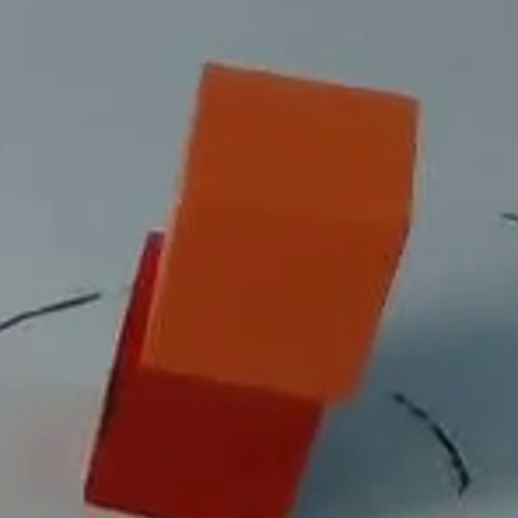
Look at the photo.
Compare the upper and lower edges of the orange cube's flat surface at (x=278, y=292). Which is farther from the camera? lower
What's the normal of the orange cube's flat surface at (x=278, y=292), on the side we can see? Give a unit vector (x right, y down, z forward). (-0.07, 0.54, -0.84)
